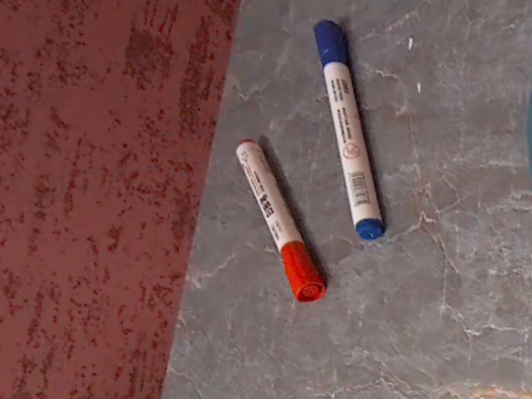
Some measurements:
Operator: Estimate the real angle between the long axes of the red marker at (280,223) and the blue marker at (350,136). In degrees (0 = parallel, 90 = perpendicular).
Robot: 18°
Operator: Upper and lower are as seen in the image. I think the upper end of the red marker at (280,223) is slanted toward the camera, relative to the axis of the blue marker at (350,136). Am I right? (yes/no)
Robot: no
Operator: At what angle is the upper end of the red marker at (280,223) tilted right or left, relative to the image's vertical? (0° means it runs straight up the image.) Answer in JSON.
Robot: {"direction": "left", "degrees": 24}
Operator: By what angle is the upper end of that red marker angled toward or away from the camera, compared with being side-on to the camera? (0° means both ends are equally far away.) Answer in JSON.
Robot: {"direction": "away", "degrees": 49}
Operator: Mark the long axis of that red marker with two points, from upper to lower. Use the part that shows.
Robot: (243,140) and (314,300)
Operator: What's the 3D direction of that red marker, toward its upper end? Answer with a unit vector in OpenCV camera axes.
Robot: x=-0.22, y=-0.61, z=0.76
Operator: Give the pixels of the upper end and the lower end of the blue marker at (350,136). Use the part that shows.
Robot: (326,20) and (371,240)
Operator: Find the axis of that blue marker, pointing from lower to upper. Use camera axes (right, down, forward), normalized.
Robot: x=-0.08, y=-0.81, z=0.58
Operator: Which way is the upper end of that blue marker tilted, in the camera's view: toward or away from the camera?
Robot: away
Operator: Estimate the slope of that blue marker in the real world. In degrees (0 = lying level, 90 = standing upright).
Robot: 1°
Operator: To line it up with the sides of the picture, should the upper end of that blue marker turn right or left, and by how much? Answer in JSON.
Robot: {"turn": "right", "degrees": 12}
